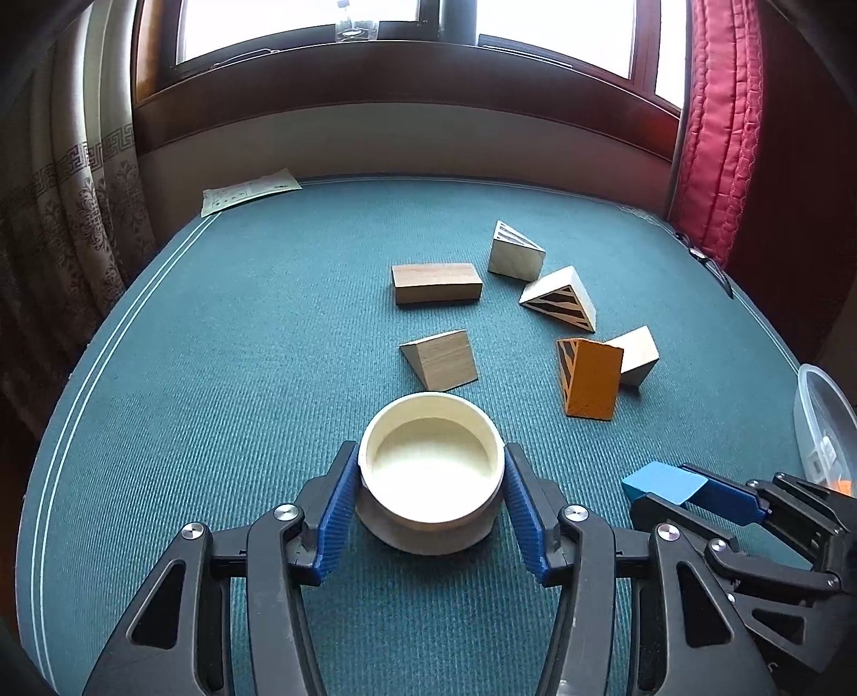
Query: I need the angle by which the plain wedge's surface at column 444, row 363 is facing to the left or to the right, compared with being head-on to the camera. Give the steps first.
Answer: Normal (right, down, forward): [0.36, -0.06, -0.93]
Result: To the right by 24°.
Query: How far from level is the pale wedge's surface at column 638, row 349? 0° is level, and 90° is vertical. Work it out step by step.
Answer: Normal (right, down, forward): [-0.62, -0.60, -0.50]
Up: [0.07, -0.71, -0.70]
Result: 43°.
